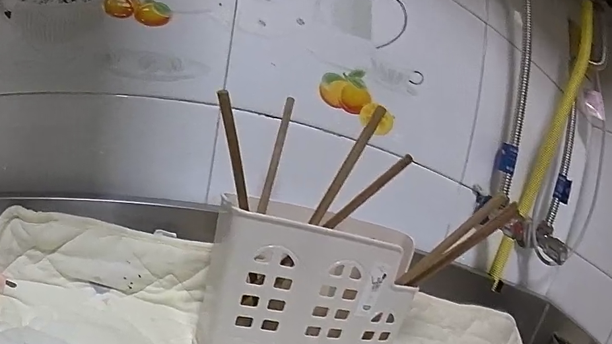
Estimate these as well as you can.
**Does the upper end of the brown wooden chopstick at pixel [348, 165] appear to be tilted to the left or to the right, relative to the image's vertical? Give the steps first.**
Ends: upper [382, 106]; lower [311, 225]
Result: right

